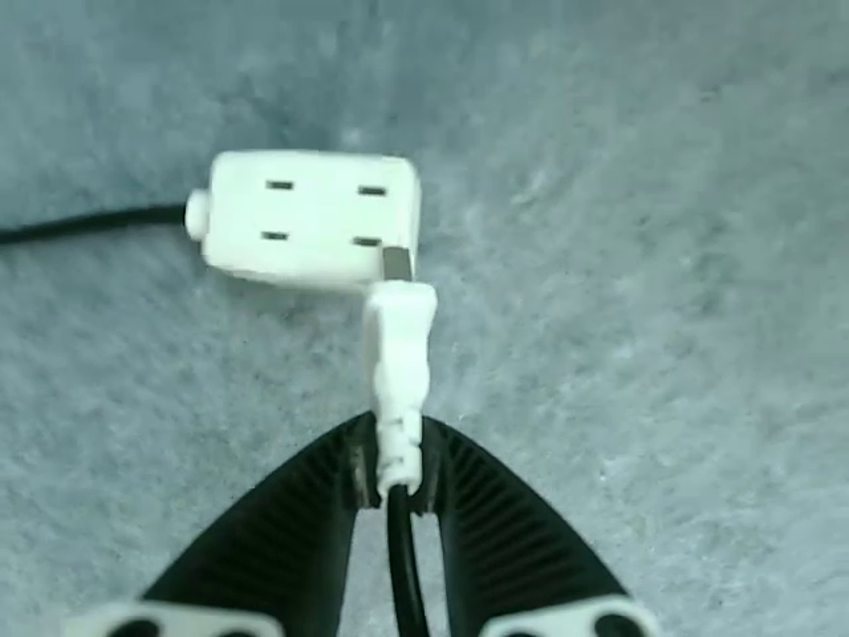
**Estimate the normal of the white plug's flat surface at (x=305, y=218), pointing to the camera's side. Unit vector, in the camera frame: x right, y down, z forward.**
(-0.04, 0.10, -0.99)

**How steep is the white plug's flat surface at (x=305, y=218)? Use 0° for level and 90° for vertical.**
19°

